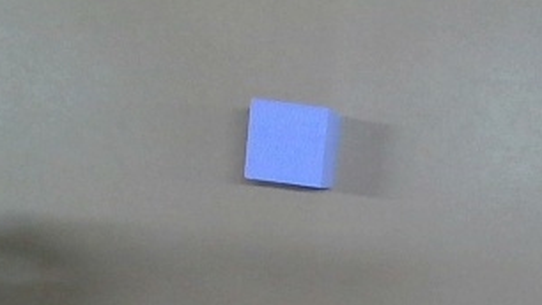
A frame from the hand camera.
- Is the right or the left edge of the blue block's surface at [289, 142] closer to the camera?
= Right.
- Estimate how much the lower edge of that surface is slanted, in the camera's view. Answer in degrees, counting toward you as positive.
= 2
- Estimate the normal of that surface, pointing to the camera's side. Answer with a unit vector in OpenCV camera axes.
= (-0.22, -0.02, -0.98)
